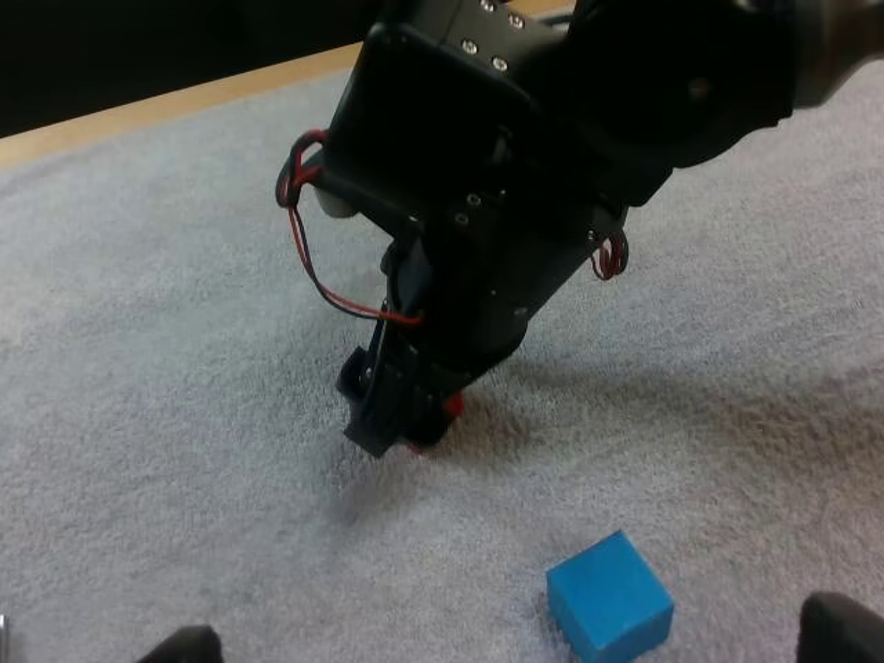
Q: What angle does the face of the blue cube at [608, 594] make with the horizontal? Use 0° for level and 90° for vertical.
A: 5°
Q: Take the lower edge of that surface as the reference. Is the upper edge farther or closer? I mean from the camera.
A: Farther
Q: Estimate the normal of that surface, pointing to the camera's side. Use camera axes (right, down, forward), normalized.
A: (-0.19, -0.59, -0.79)
